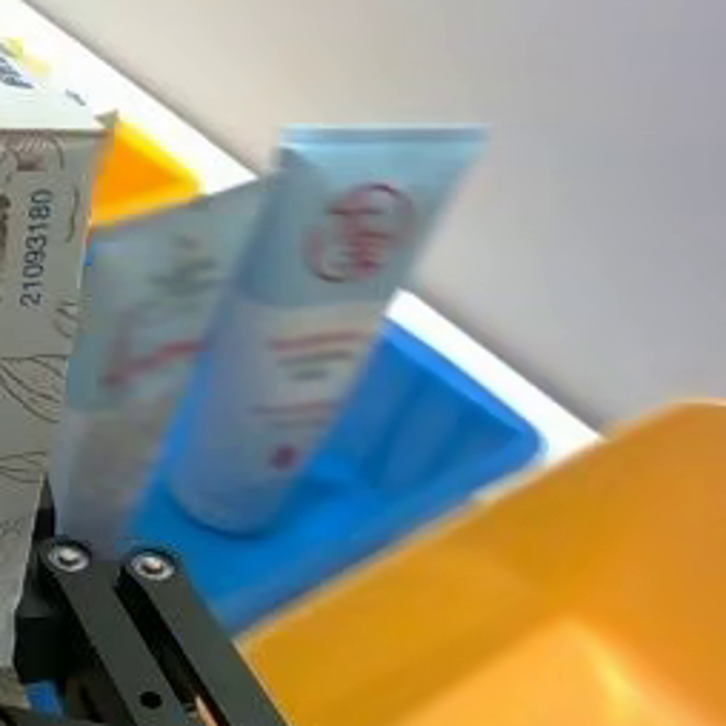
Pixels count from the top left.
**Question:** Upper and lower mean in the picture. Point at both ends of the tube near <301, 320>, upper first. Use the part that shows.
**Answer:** <400, 101> and <208, 524>

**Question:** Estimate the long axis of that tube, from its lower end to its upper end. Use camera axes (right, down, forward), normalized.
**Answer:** x=0.36, y=-0.76, z=-0.54

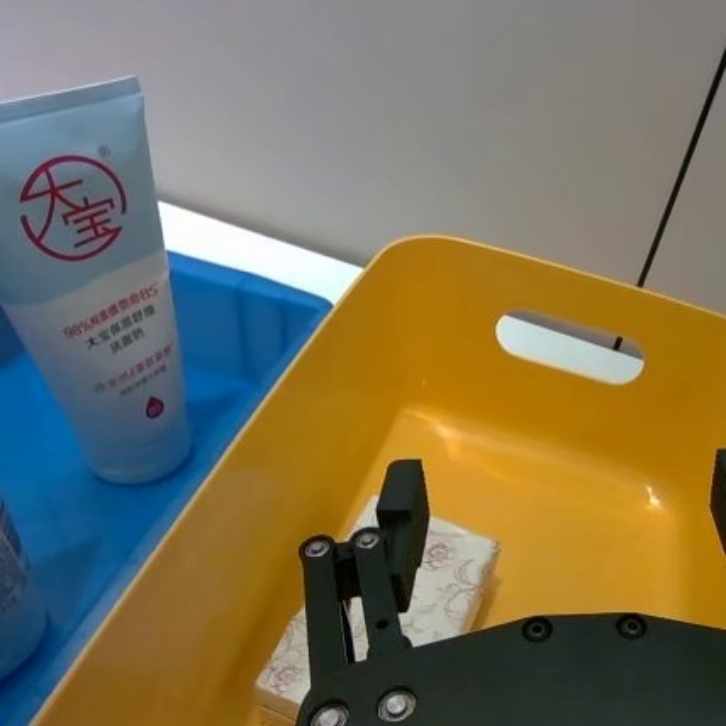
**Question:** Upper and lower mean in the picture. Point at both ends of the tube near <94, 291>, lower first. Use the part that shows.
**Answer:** <136, 484> and <45, 70>

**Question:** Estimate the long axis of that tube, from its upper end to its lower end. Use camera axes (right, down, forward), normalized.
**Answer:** x=-0.07, y=0.78, z=0.62

